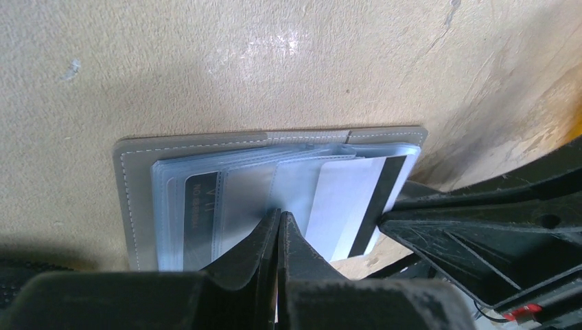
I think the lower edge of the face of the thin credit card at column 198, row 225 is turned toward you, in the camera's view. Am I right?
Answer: no
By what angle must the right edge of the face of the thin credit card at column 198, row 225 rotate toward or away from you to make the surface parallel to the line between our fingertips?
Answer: turn it 28° toward me
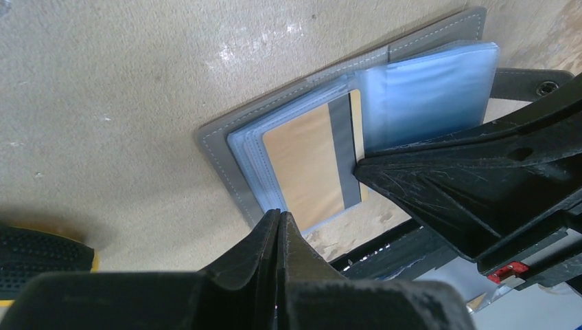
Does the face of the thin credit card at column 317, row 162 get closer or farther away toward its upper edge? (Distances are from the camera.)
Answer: closer
